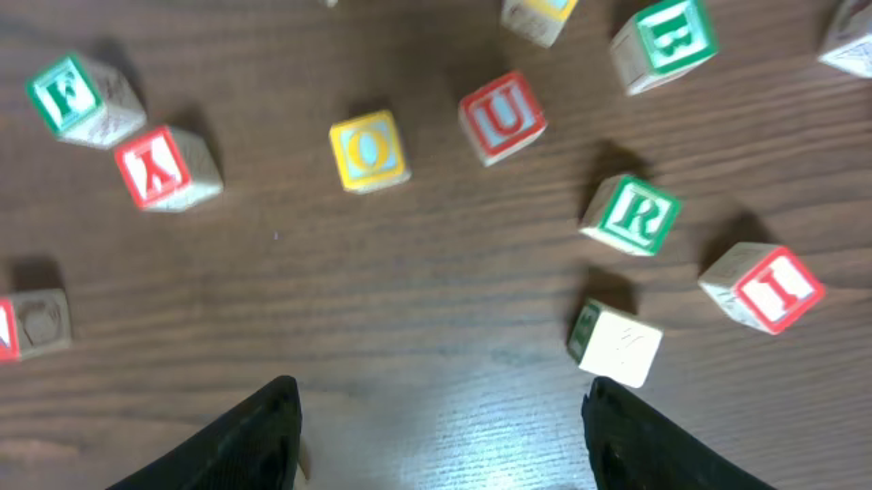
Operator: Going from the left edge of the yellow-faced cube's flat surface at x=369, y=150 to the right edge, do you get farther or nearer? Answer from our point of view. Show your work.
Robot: Normal (right, down, forward): [-0.09, 0.07, -0.99]
Result: Nearer
